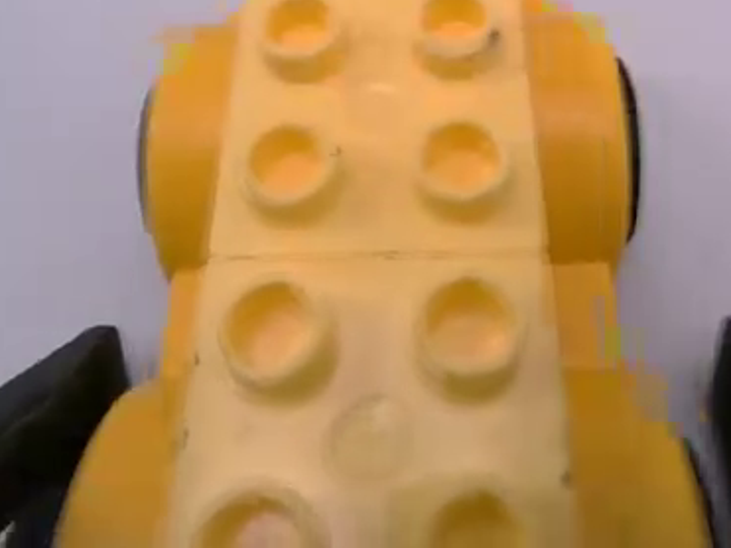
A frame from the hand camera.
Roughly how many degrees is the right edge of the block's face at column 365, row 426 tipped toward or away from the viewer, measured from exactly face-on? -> 6° toward
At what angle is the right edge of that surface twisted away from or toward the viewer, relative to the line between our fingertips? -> 2° toward
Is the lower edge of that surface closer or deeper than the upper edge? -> Closer
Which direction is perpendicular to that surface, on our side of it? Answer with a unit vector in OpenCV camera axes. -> [-0.10, -0.36, -0.93]
